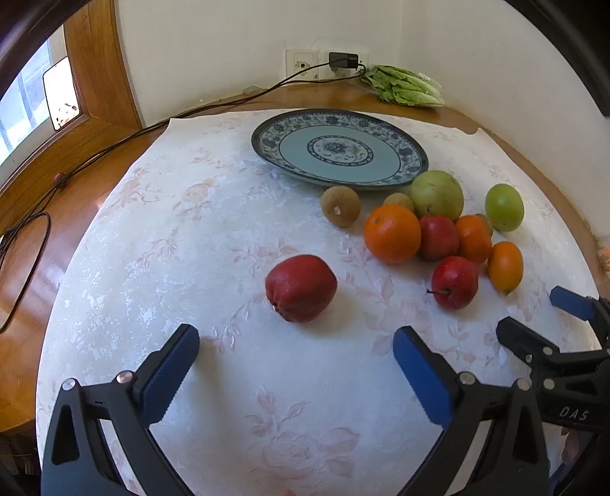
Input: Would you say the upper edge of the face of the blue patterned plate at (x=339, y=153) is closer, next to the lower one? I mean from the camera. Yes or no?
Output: No.
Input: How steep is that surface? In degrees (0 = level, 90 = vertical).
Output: 1°.
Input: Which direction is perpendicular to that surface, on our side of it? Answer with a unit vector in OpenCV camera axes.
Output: x=0.03, y=-0.61, z=-0.79
